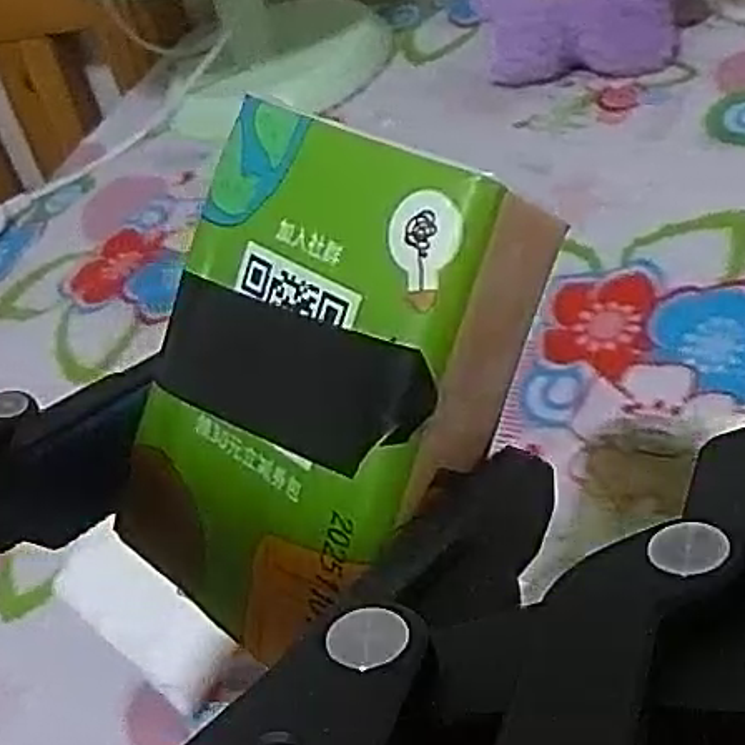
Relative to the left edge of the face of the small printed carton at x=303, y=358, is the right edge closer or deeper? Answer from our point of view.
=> closer
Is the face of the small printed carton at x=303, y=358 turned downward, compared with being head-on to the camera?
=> no
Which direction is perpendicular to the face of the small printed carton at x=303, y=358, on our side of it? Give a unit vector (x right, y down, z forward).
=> [-0.62, -0.09, -0.78]
